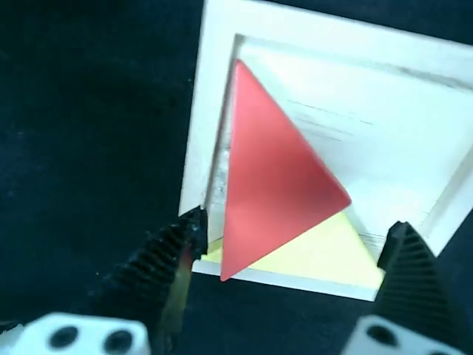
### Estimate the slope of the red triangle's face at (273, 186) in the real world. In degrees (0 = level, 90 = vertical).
6 degrees

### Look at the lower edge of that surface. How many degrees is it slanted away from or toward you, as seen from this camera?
30 degrees away

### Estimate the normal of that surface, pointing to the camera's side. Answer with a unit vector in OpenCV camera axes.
(-0.04, 0.47, -0.88)

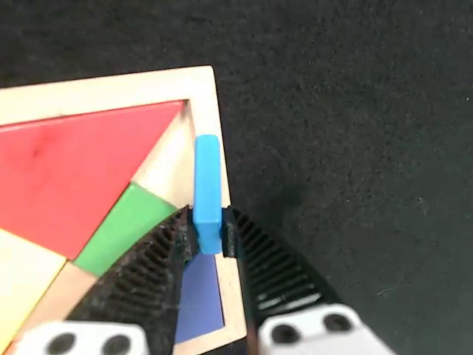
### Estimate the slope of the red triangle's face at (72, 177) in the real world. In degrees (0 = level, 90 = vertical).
1 degree

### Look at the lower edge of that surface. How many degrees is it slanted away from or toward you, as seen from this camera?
15 degrees away

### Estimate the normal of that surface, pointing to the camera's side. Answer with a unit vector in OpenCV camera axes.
(0.39, 0.26, -0.88)

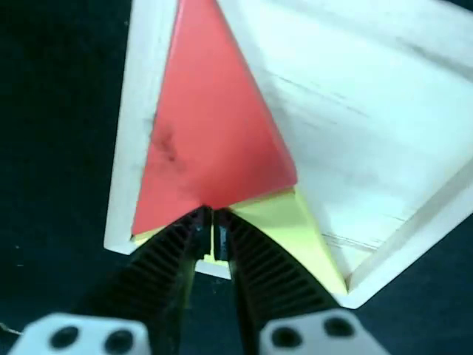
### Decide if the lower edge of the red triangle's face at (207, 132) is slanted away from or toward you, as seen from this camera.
Away

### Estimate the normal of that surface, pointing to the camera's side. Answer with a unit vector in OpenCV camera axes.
(-0.07, 0.65, -0.76)

